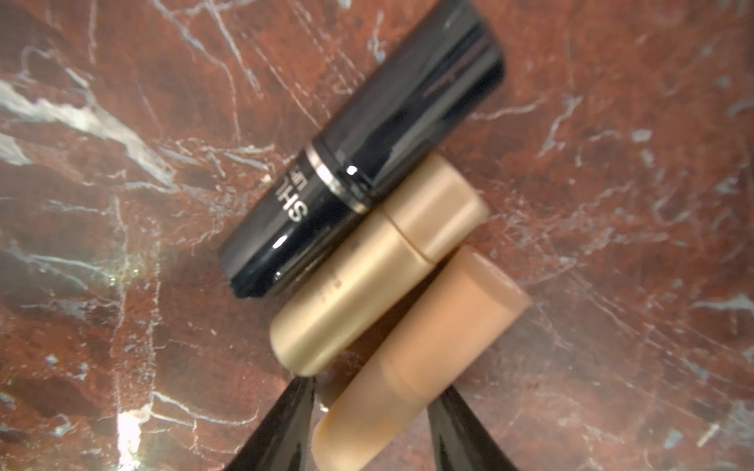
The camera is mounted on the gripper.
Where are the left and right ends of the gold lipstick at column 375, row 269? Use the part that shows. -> column 279, row 362 and column 466, row 181
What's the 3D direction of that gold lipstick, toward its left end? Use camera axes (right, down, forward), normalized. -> [-0.70, 0.67, 0.26]
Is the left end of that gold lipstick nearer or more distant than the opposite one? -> More distant
